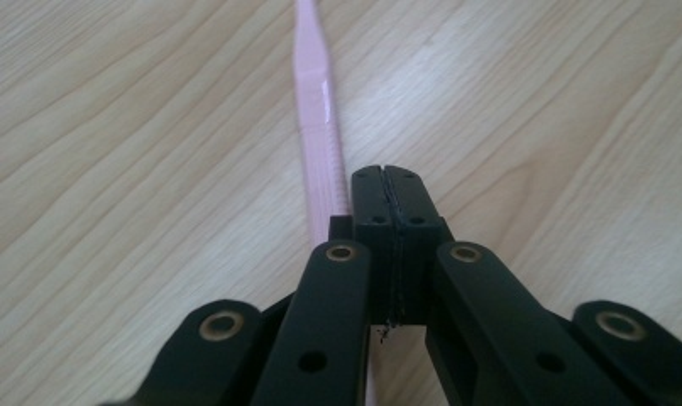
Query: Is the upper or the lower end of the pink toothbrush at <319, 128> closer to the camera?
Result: lower
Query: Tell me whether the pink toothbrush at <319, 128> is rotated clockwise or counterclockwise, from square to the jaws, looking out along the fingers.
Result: counterclockwise
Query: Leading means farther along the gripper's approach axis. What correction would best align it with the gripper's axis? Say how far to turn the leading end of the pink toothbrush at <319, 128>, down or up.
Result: turn it down by 59°
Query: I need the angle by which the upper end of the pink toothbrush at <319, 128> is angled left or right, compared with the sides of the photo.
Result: left by 6°
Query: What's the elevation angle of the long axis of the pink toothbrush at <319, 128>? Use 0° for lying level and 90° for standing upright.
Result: 1°
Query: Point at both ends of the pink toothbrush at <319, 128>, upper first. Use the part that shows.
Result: <304, 0> and <332, 242>
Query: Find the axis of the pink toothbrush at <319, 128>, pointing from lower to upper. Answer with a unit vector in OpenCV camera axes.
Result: (-0.12, -0.97, 0.23)
